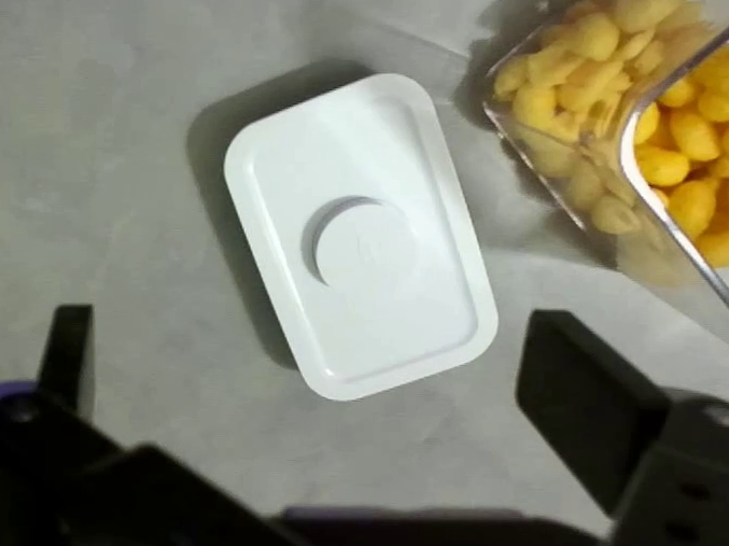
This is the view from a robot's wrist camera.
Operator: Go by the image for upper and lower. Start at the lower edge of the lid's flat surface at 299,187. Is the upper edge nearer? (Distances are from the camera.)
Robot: Yes.
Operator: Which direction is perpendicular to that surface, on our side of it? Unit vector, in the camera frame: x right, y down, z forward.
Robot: [0.18, 0.32, -0.93]
